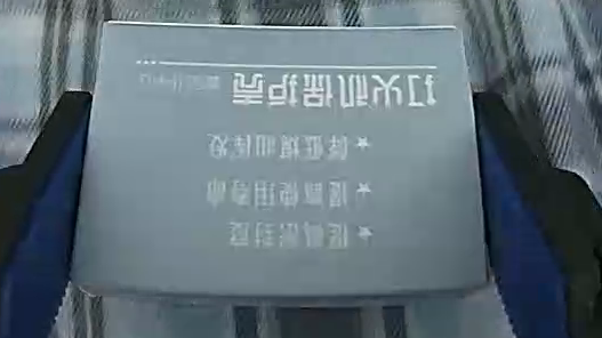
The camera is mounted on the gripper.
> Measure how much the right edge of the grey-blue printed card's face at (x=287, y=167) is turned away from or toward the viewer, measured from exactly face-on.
Away from the viewer by 1 degree
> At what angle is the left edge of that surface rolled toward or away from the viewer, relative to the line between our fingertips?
0 degrees
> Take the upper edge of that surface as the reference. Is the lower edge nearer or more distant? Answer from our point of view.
Nearer
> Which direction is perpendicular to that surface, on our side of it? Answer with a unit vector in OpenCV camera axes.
(0.04, -0.26, -0.96)
